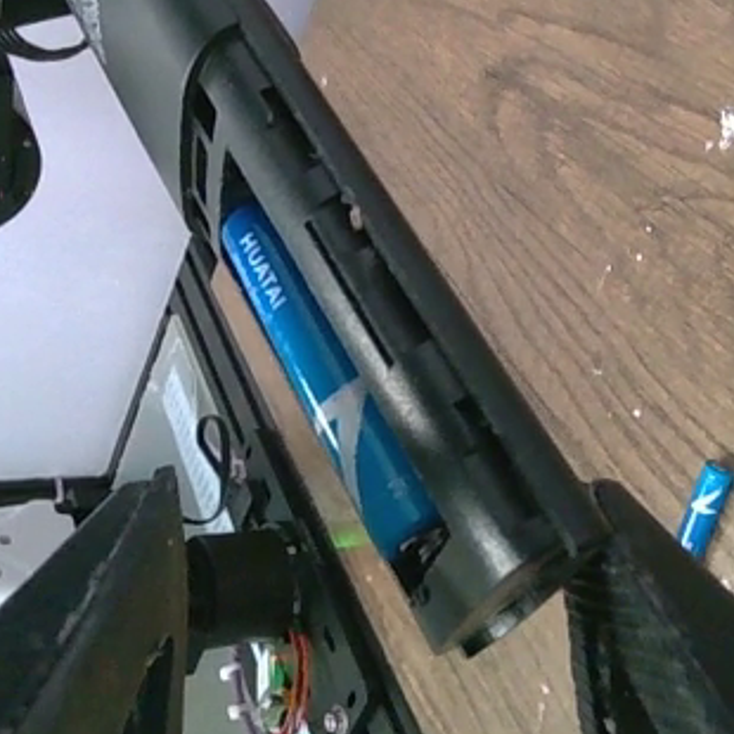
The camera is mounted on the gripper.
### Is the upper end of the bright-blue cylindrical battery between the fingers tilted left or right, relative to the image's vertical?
left

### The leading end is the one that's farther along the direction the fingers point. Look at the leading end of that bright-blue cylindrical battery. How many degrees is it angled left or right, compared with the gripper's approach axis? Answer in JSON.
{"direction": "left", "degrees": 31}

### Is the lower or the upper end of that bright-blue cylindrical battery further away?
upper

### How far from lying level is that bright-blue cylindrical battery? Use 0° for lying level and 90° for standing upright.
8°

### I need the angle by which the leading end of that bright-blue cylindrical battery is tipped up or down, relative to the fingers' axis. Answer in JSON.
{"direction": "up", "degrees": 24}

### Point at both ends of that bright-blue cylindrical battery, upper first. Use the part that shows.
x=234, y=211 and x=419, y=546

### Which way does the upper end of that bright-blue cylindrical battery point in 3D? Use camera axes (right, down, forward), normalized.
[-0.45, -0.75, 0.48]

